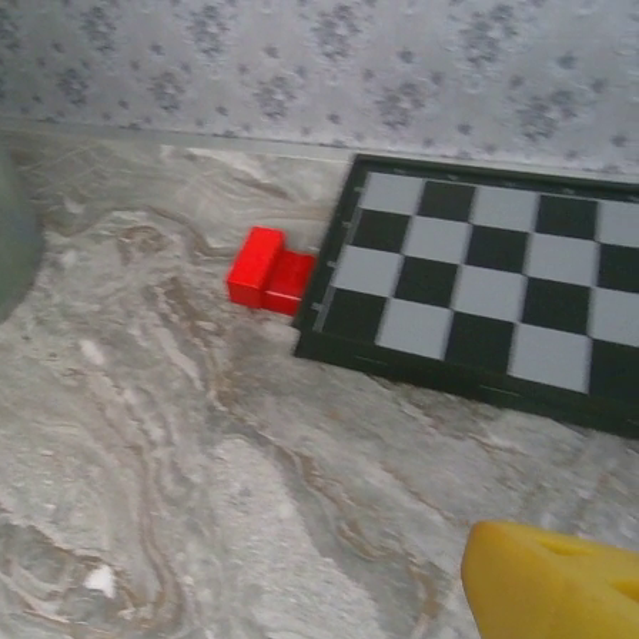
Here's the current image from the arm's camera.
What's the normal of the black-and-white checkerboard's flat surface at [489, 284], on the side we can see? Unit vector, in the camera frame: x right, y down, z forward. x=0.00, y=-0.56, z=-0.83
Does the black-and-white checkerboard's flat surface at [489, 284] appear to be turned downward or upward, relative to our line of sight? Up.
